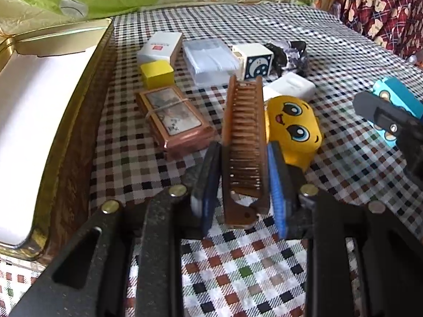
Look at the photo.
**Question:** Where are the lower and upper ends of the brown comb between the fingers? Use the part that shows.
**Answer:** x=245, y=227 and x=243, y=75

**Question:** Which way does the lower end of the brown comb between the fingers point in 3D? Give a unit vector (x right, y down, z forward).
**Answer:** x=-0.07, y=0.93, z=-0.37

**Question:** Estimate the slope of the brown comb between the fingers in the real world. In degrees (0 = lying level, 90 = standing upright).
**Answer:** 16°

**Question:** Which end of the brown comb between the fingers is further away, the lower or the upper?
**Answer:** Upper

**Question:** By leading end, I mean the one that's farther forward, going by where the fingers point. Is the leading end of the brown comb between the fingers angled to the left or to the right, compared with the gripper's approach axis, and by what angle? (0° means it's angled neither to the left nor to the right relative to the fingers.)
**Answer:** 0°

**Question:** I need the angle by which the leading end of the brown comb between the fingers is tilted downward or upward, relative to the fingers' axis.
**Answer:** 35° up

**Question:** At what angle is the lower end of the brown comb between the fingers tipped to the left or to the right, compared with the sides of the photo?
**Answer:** 1° right

